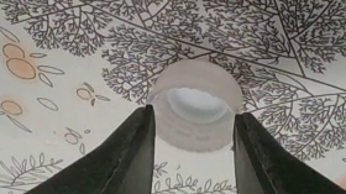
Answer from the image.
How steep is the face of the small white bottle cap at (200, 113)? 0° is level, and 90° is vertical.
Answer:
16 deg
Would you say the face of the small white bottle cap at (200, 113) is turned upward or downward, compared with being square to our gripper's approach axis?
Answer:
up
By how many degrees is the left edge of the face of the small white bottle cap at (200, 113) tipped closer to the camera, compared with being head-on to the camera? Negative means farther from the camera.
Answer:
-10
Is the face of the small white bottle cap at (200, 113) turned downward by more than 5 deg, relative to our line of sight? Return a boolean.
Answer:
true
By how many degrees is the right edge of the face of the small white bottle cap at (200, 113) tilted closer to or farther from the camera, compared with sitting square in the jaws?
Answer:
closer by 8 deg
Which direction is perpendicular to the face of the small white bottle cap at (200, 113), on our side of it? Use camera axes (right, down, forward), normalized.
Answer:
x=-0.20, y=0.46, z=-0.87
